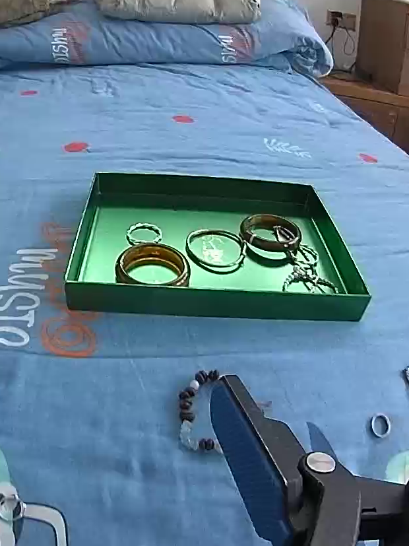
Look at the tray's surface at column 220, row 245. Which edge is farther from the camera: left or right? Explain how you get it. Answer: Normal (right, down, forward): x=0.12, y=-0.75, z=-0.65
Result: right
